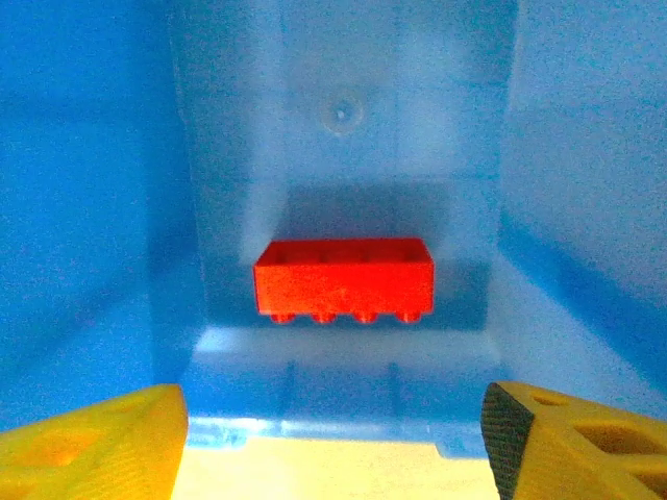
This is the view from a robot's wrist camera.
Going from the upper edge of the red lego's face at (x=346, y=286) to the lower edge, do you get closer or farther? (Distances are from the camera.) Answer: farther
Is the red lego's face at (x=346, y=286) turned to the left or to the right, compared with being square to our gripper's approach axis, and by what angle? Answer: to the left by 4°
